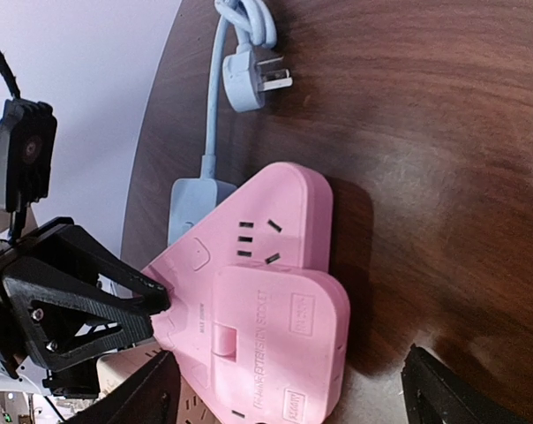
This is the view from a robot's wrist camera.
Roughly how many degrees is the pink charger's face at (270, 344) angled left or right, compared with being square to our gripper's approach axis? left by 34 degrees
